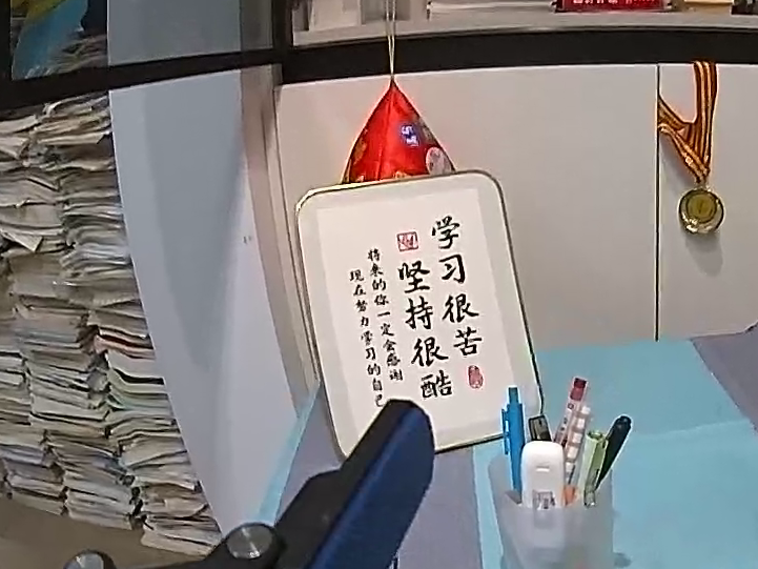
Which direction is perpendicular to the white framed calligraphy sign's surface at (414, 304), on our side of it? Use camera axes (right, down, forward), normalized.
(0.04, -0.10, -0.99)

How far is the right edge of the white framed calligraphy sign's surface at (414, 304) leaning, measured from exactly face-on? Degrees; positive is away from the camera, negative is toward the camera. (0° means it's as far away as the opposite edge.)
6

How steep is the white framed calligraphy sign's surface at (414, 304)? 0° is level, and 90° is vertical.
65°.

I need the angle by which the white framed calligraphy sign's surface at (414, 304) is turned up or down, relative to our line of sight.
Up by 4°.

